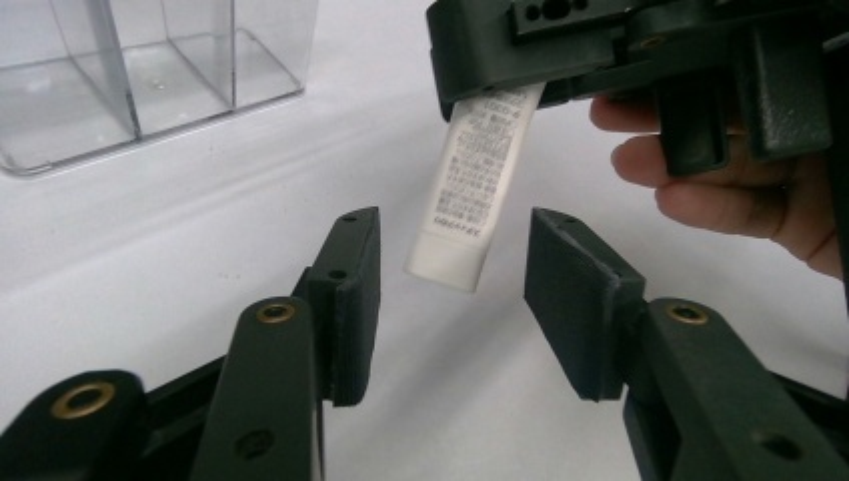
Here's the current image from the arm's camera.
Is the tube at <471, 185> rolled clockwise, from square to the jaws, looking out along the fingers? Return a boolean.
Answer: true
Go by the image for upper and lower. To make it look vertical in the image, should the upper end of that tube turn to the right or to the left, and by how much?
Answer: turn it to the left by 17 deg
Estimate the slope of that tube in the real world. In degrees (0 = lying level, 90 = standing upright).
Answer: 44 deg
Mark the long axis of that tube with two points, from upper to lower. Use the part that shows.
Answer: <503, 79> and <440, 283>
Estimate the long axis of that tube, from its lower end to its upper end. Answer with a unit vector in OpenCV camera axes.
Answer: x=0.29, y=-0.95, z=-0.08
